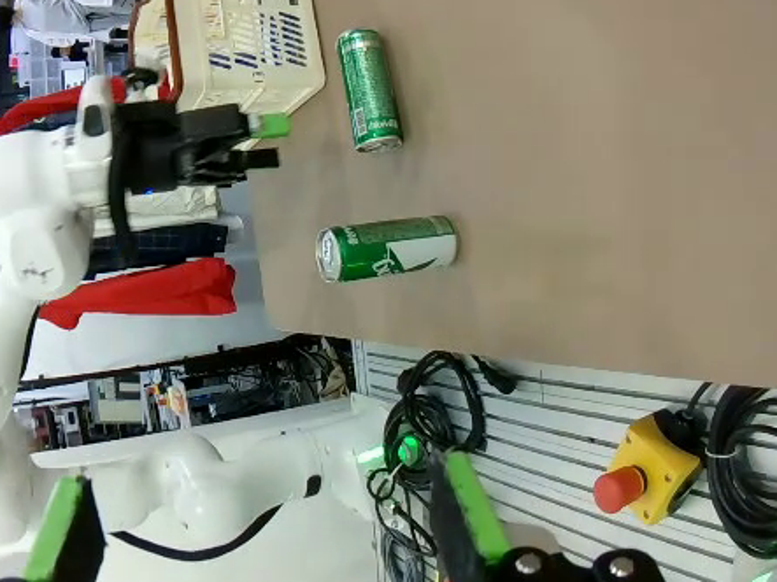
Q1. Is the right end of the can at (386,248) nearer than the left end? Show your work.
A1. Ends: right (457,240); left (316,257)
Axis, left to right (right, down, forward): x=0.89, y=-0.13, z=0.44
Result: no

